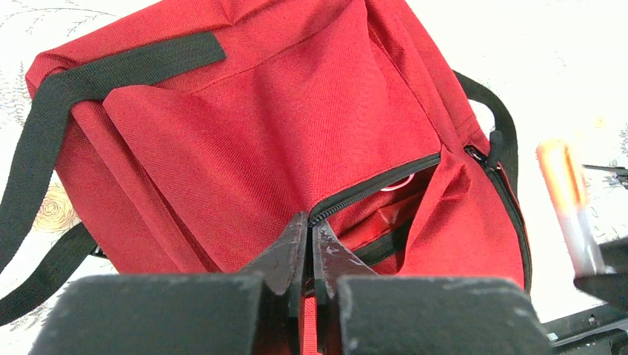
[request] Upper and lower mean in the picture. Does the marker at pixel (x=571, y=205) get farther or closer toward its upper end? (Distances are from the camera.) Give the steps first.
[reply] Ends: upper (x=553, y=139); lower (x=590, y=275)
Axis, lower to upper (right, down, forward): [-0.41, -0.89, -0.21]
Result: closer
